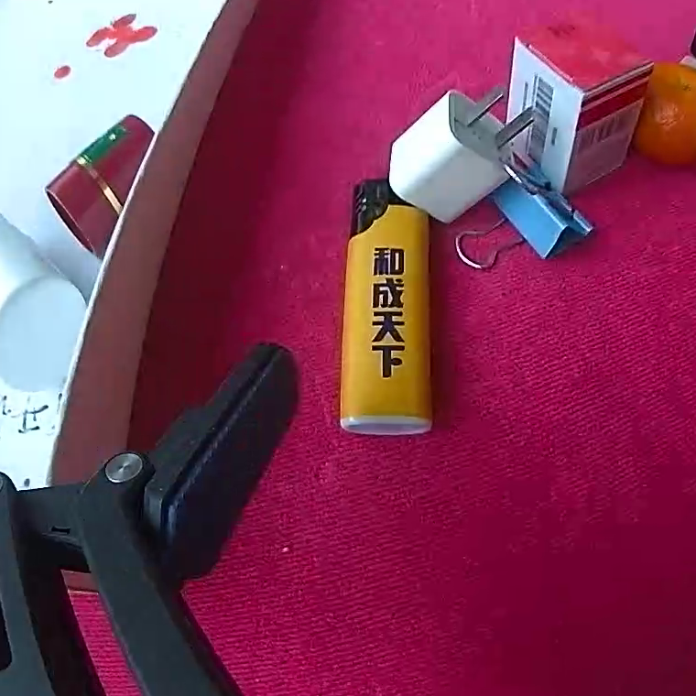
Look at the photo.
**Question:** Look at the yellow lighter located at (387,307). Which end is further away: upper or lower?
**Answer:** the upper end

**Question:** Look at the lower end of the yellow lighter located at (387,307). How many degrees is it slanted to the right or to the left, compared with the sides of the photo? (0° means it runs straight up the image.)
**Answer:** 0°

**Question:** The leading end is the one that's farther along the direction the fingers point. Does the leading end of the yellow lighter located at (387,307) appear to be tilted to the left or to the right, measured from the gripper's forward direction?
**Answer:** to the left

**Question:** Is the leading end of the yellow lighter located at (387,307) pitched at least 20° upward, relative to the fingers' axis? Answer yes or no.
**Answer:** yes

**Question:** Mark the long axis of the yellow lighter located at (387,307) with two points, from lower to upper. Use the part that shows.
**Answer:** (389,434) and (390,180)

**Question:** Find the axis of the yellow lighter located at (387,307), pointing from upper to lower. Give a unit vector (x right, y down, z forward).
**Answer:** [-0.04, 0.92, -0.40]

